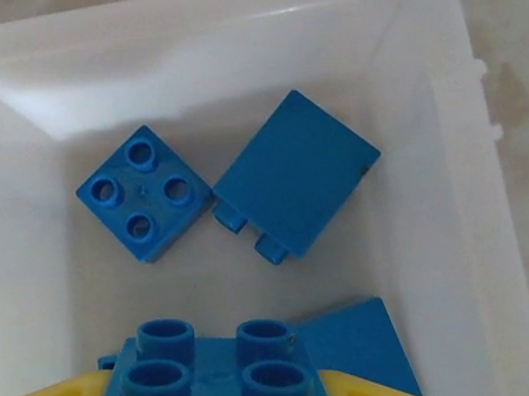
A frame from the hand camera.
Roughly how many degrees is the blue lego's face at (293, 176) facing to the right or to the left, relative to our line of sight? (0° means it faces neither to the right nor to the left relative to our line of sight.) right by 6°
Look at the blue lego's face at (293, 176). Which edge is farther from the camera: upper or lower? upper
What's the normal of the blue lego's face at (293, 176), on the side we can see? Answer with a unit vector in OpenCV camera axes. (0.05, -0.10, -0.99)
